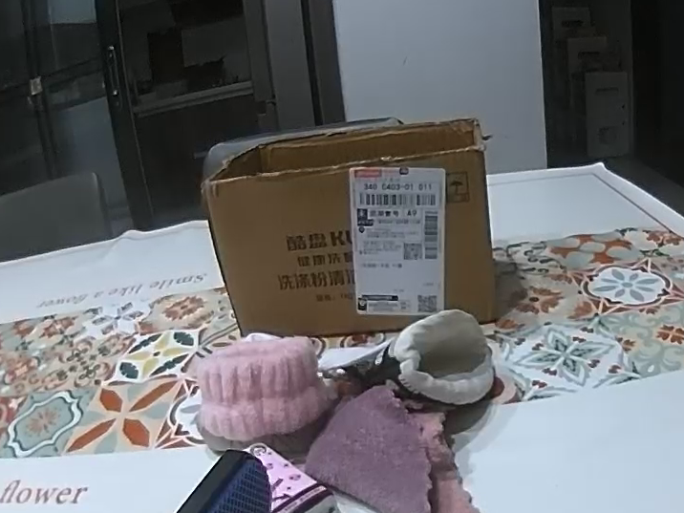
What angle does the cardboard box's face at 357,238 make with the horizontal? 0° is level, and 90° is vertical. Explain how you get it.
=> Normal (right, down, forward): (-0.18, 0.40, -0.90)
Up: (-0.17, -0.92, -0.36)
Result: 89°.
